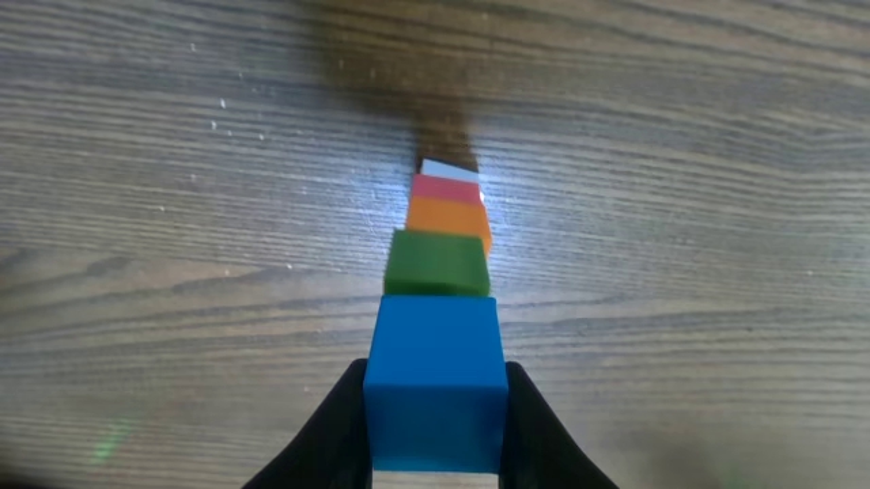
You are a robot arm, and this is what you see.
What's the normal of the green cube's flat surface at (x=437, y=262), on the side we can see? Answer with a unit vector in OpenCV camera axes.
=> [0.08, -0.86, -0.51]
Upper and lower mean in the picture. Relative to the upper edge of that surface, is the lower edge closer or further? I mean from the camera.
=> closer
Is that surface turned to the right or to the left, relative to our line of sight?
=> to the right
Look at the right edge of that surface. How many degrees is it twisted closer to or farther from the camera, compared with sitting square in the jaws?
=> 4° farther from the camera
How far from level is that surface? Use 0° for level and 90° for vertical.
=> 86°
